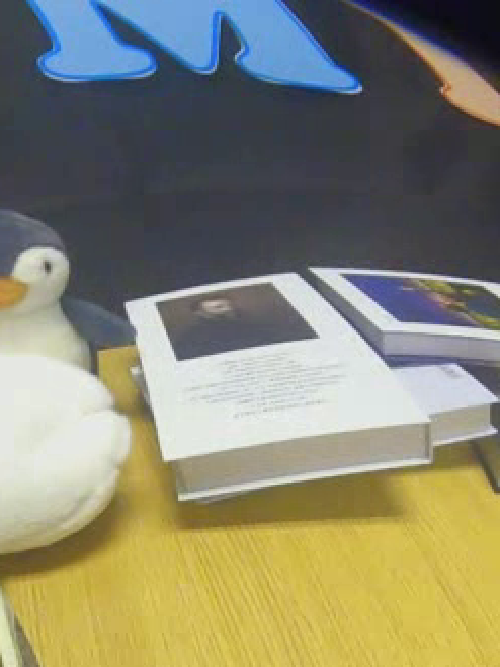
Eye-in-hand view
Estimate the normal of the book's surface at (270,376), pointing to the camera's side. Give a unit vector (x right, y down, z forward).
x=-0.19, y=-0.87, z=-0.45

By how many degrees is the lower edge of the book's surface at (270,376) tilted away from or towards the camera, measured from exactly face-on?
towards the camera by 58 deg

